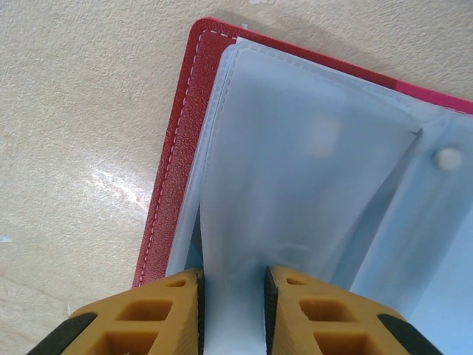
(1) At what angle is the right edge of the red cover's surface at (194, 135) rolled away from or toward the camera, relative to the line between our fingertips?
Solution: 6 deg toward
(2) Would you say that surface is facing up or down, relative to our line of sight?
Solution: Down
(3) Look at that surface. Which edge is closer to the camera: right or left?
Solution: Right
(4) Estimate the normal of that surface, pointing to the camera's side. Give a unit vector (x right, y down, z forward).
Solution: [-0.10, 0.27, -0.96]
